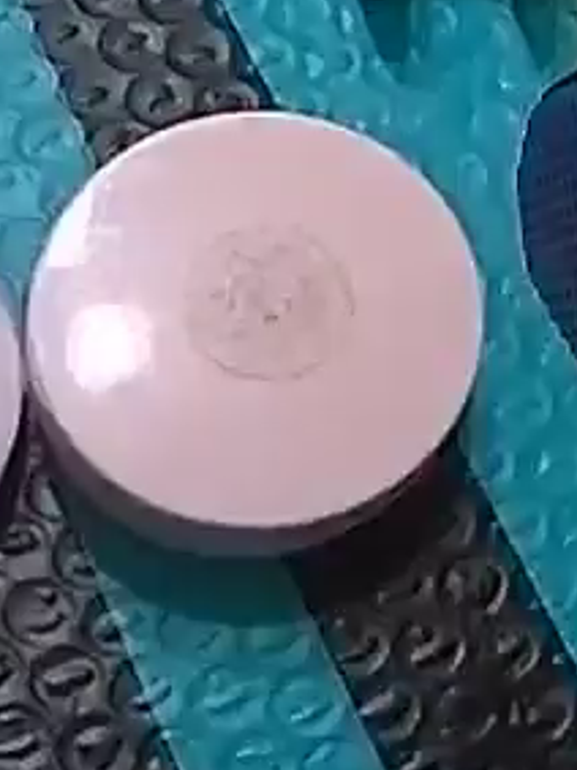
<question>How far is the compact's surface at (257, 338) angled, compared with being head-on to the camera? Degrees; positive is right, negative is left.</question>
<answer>7</answer>
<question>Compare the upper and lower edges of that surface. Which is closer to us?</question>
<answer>Lower</answer>
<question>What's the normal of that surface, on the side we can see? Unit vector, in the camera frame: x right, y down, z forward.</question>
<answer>[0.14, -0.29, -0.95]</answer>
